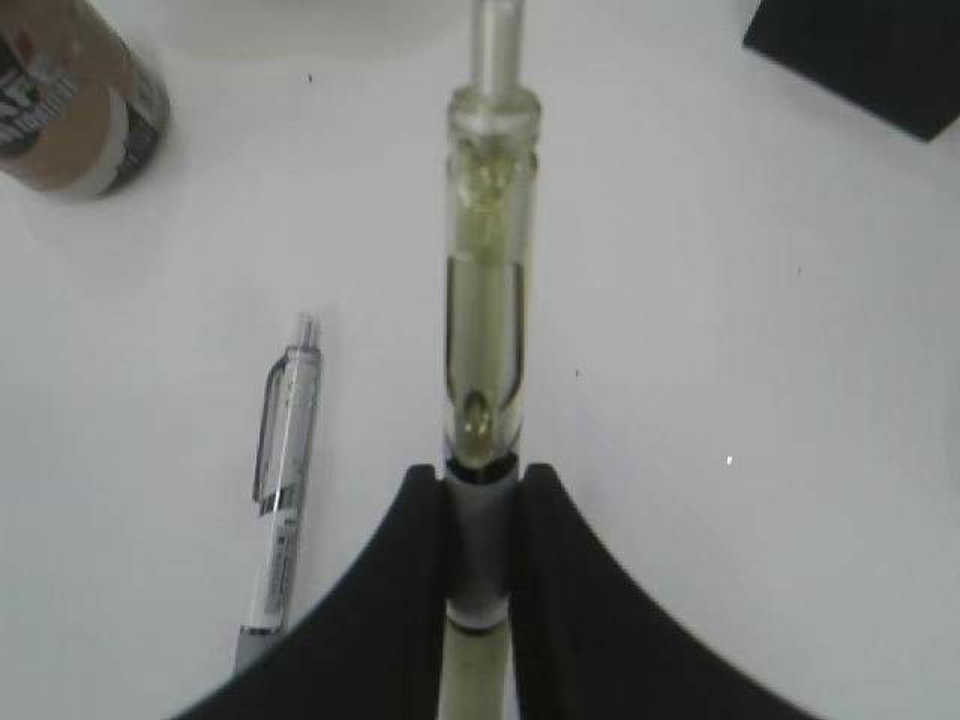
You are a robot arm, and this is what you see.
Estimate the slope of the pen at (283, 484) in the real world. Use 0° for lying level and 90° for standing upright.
2 degrees

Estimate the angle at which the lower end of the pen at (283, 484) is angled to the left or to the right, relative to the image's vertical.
6 degrees left

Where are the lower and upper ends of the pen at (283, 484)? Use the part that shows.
(262, 673) and (301, 315)

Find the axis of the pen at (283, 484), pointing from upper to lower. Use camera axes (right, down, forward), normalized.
x=-0.05, y=0.98, z=-0.19

